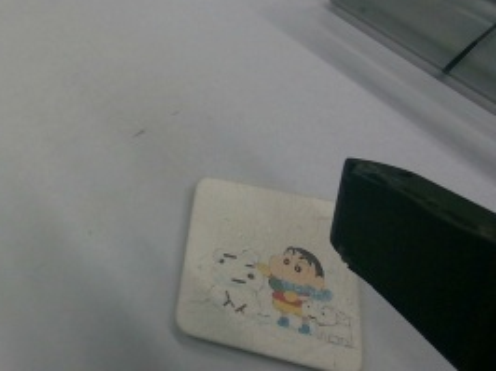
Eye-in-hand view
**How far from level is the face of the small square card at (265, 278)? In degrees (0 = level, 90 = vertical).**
2 degrees

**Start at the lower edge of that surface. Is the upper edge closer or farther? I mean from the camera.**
Farther

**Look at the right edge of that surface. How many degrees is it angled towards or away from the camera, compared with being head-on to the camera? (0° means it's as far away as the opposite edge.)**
Away by 18 degrees

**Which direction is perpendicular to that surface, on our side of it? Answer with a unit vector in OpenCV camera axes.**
[0.26, -0.44, -0.86]

